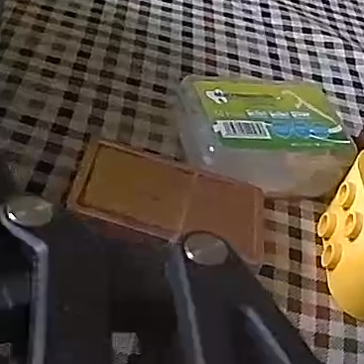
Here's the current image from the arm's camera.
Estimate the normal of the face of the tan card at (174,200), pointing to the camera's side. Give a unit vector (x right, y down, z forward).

x=0.32, y=-0.71, z=-0.63

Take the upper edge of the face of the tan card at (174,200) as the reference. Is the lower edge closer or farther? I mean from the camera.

closer

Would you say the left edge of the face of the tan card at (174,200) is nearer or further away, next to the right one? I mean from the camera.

nearer

